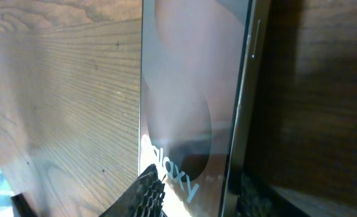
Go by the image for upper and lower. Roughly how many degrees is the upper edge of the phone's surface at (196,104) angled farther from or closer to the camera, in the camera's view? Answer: closer by 4°
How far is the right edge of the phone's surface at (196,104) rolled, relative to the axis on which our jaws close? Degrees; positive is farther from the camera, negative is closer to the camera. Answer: -40
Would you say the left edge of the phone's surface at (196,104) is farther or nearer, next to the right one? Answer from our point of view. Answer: farther
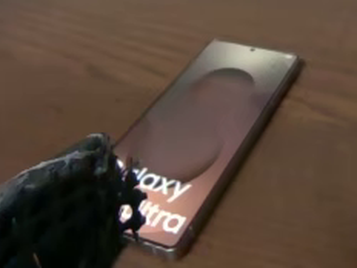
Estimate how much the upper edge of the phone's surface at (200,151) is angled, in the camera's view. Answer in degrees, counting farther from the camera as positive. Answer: 44
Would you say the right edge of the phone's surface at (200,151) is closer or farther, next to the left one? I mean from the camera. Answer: closer
